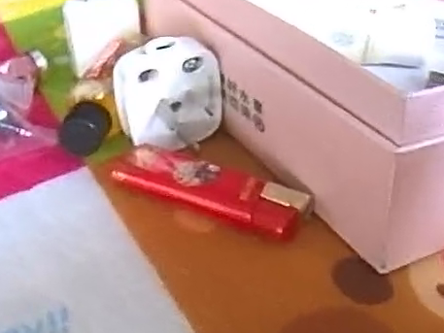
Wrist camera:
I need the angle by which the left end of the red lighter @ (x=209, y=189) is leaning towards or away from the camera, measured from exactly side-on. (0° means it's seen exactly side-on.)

Away from the camera by 31 degrees

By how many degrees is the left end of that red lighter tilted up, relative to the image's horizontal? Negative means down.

19

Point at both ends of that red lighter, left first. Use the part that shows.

(x=114, y=158) and (x=304, y=222)

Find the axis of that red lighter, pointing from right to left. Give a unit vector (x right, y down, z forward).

x=-0.82, y=-0.28, z=0.50

